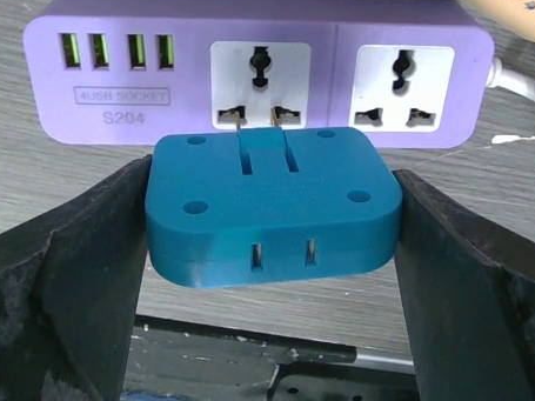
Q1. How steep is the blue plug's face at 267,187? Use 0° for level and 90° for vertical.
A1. 90°

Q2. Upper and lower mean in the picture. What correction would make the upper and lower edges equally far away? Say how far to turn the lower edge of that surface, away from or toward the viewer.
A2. turn it 54° away from the viewer

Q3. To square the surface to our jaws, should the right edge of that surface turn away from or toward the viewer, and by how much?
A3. turn it 1° toward the viewer

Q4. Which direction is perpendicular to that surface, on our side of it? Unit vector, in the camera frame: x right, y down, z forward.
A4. x=0.01, y=-0.79, z=-0.61

